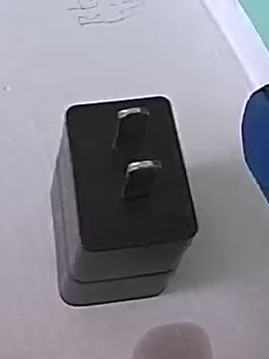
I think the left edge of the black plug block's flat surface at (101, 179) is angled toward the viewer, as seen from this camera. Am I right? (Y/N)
Y

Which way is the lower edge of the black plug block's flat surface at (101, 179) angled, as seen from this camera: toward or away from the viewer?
toward

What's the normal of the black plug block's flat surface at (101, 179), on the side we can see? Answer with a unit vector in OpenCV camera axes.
x=0.21, y=-0.39, z=-0.90

